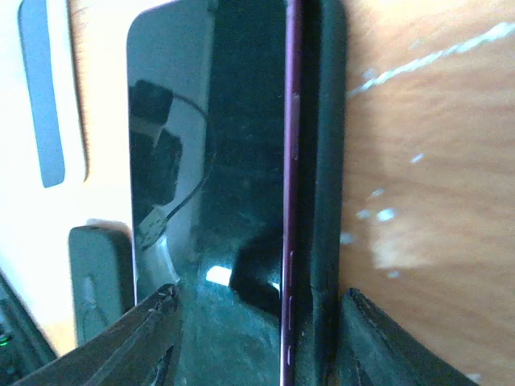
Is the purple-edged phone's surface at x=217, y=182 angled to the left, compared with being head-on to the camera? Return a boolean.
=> True
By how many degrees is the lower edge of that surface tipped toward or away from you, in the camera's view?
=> Away from me by 7°
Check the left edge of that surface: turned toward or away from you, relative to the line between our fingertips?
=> Away from me
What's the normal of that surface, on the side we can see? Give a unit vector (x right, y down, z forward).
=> (-0.59, 0.11, -0.80)
